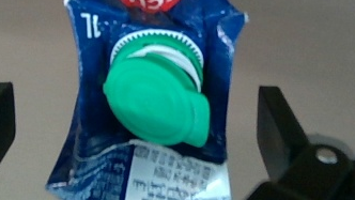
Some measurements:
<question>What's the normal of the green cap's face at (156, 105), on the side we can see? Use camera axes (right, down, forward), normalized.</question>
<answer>[-0.21, 0.55, -0.81]</answer>
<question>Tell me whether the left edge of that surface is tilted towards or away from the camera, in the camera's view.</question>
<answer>away</answer>
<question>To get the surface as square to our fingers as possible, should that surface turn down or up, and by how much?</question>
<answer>turn it 7 deg up</answer>
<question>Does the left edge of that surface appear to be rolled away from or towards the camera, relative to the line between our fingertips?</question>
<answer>away</answer>
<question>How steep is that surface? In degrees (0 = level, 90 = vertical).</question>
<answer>13 deg</answer>
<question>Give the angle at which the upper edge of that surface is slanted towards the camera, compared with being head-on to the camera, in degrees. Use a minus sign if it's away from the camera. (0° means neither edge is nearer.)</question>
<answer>35</answer>
